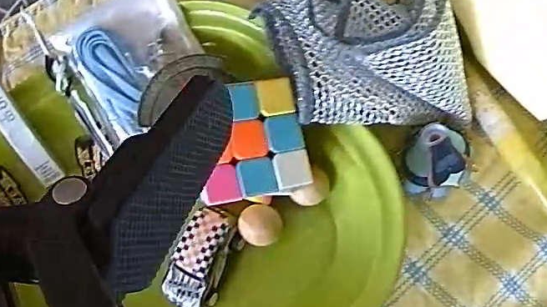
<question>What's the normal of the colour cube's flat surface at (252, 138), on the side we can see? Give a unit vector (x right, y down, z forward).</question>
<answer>x=0.24, y=-0.04, z=-0.97</answer>
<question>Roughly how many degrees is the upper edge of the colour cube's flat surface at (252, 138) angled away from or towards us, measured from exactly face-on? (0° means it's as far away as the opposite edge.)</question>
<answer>4° away.</answer>
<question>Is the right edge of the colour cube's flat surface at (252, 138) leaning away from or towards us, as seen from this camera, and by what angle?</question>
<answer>12° away.</answer>
